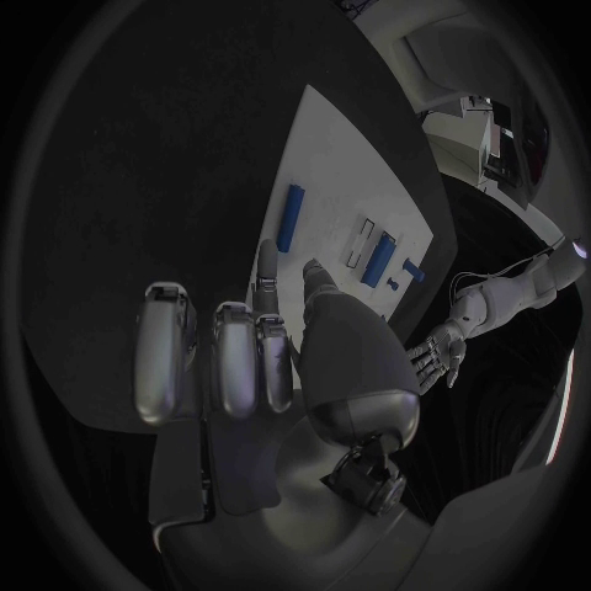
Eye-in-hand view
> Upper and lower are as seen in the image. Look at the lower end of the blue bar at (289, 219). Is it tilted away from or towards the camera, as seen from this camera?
Away.
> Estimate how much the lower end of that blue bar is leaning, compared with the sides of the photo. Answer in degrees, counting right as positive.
-15
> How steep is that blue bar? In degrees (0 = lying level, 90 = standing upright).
0°.
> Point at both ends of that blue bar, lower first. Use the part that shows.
(281, 251) and (298, 186)
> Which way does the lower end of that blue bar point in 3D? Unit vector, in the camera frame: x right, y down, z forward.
x=-0.32, y=0.81, z=0.48
